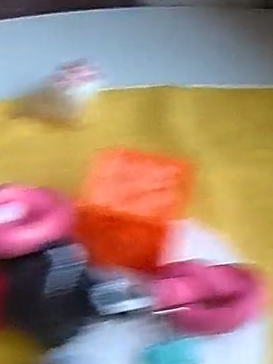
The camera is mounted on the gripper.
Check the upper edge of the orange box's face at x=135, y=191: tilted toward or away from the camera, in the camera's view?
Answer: Away
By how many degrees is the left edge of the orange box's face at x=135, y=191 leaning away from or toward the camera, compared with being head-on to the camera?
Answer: Toward by 5°
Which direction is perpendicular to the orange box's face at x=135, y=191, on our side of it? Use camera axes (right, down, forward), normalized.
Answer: (0.07, -0.68, -0.73)
